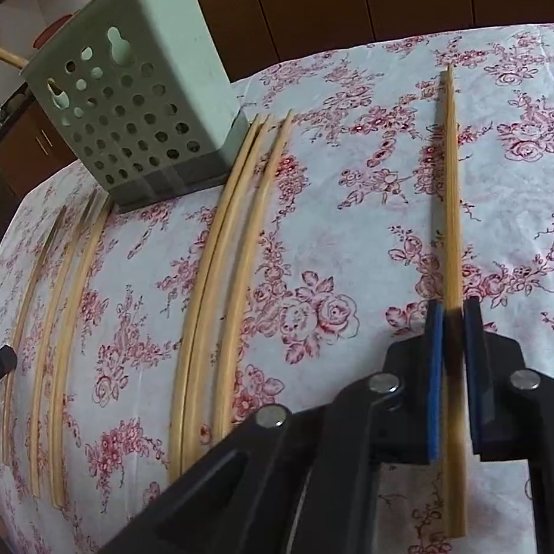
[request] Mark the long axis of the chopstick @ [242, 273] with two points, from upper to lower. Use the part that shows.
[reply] [292, 110] and [220, 441]
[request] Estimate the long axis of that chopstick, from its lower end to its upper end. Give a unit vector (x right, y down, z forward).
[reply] [0.16, -0.86, 0.49]
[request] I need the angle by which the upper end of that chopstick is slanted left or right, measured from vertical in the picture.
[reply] Right by 12°.
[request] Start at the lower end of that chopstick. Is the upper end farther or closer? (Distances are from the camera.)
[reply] Farther.
